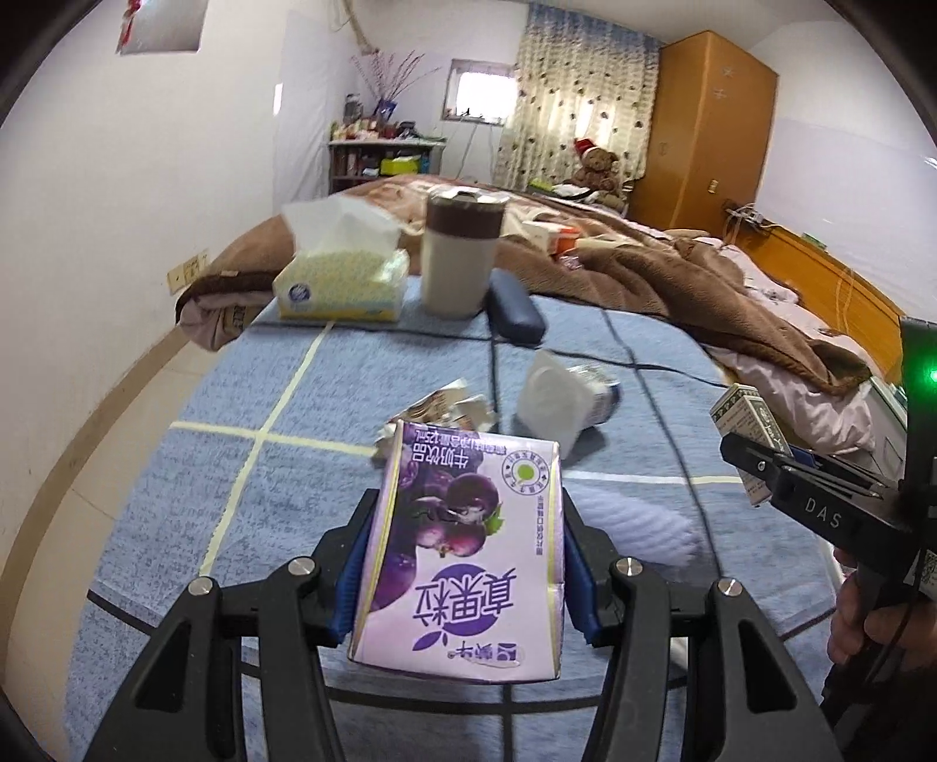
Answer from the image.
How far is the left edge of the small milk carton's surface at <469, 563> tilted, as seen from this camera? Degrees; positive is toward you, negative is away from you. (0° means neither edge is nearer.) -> 6
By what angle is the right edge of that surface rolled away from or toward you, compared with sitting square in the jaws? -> 5 deg away from me
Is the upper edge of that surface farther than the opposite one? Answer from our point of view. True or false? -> true
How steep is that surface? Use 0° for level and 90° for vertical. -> 14 deg
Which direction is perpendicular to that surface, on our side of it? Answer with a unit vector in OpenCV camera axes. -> x=0.11, y=-0.61, z=-0.78
